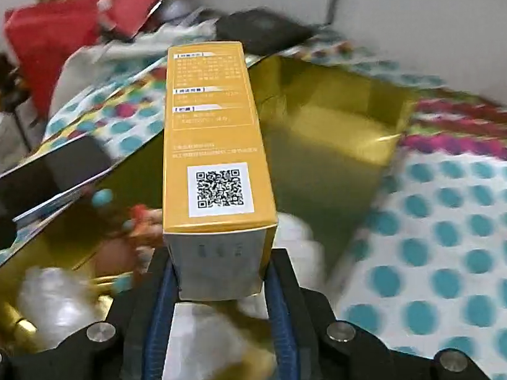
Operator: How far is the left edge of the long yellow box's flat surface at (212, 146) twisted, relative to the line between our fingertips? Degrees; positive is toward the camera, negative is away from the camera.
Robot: -2
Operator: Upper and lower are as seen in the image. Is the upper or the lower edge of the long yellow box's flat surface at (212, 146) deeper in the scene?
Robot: the upper edge
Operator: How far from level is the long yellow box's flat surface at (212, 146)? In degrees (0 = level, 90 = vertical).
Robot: 16 degrees
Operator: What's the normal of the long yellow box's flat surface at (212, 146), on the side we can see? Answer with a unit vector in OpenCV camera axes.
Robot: [0.04, -0.49, -0.87]
